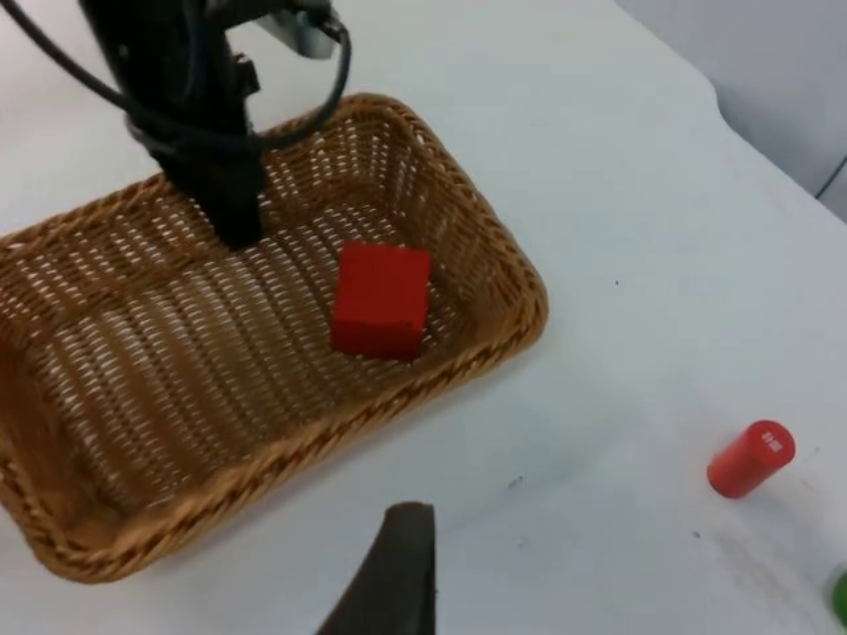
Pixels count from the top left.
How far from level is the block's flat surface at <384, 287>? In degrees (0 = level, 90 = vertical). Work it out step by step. Normal (right, down, forward): x=0.03, y=-0.41, z=-0.91
Up: x=0.09, y=-0.53, z=-0.84
Result: 9 degrees
